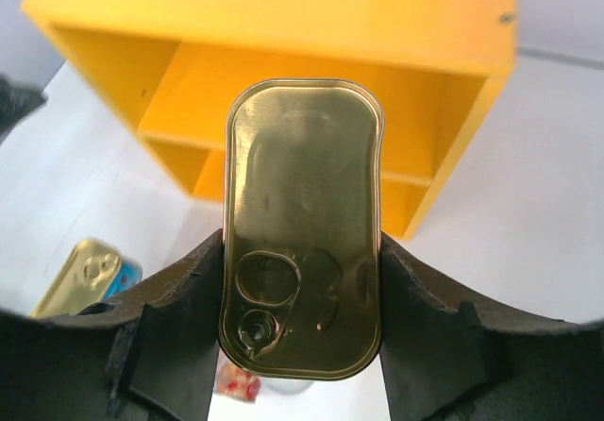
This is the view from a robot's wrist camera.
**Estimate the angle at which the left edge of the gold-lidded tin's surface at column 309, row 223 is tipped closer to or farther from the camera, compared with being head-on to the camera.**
4° farther.

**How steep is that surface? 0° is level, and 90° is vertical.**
17°.

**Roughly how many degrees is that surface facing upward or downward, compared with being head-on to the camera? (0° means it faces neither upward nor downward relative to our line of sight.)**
3° up.

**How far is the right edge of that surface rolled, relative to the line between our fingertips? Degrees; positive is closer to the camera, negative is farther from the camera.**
6

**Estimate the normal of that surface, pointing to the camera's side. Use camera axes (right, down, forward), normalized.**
x=-0.09, y=-0.09, z=-0.99

